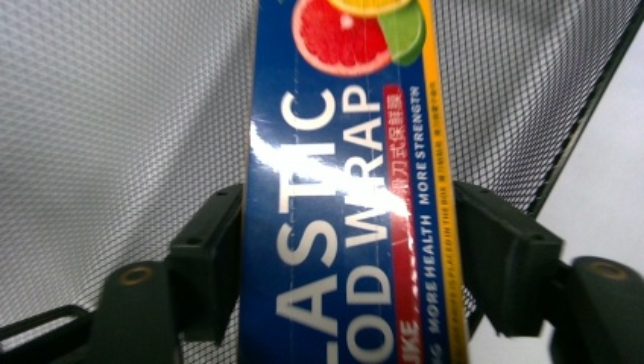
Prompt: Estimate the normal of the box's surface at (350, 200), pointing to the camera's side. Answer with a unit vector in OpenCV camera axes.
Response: [-0.08, -0.24, -0.97]

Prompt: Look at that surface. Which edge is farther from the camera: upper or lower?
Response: Upper

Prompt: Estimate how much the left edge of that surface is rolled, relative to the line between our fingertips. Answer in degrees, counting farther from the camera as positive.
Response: 5

